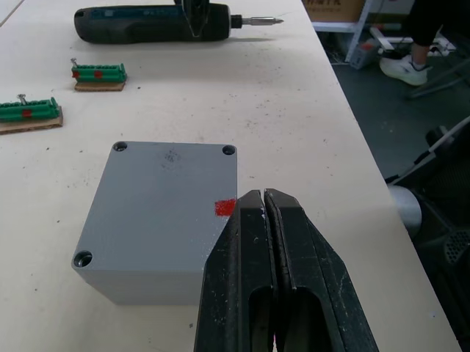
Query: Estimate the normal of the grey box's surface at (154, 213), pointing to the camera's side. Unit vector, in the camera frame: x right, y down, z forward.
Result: (0.07, -0.60, -0.80)
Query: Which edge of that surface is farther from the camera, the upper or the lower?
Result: Upper.
